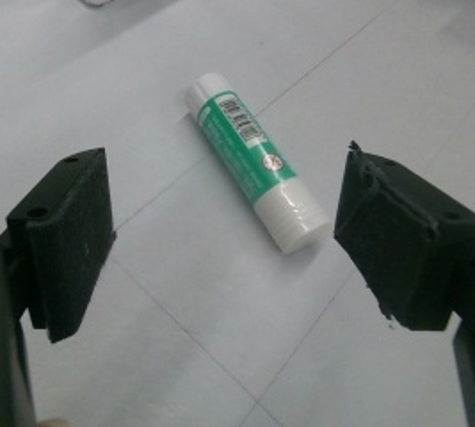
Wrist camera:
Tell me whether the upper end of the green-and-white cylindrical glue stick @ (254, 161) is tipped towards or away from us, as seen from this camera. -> Away
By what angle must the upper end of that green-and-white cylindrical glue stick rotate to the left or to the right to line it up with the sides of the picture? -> Turn it right by 33 degrees
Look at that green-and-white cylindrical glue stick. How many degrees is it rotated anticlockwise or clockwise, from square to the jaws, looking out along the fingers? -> Anticlockwise by 34 degrees
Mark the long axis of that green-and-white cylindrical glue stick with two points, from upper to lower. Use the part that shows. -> (199, 79) and (308, 243)
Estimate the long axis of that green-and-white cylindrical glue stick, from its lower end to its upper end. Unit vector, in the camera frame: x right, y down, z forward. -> x=-0.50, y=-0.82, z=0.28
